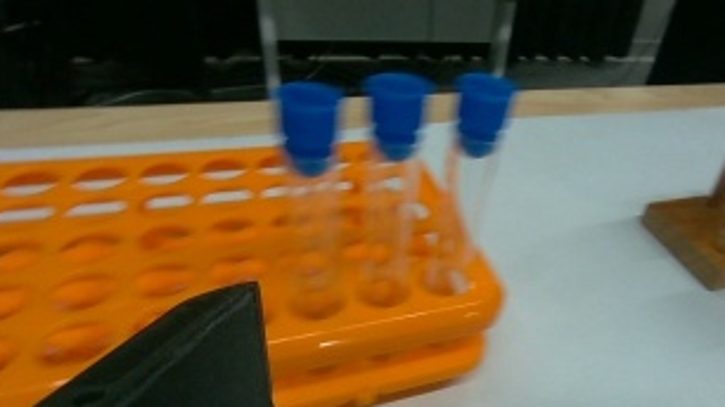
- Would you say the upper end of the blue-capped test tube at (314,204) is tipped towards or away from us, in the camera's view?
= Towards
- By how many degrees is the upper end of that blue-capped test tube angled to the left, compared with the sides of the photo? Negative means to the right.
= 2
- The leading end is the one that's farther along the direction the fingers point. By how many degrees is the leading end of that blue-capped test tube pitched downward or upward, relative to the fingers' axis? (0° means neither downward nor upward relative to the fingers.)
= 61 degrees down
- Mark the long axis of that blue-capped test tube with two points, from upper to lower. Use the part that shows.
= (309,82) and (319,318)
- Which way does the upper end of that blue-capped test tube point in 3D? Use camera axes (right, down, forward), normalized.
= (0.04, -0.78, -0.62)
